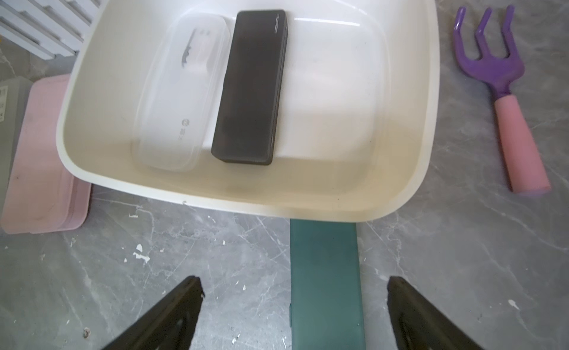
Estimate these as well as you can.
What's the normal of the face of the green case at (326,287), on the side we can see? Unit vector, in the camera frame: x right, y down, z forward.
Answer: x=-0.14, y=-0.20, z=-0.97
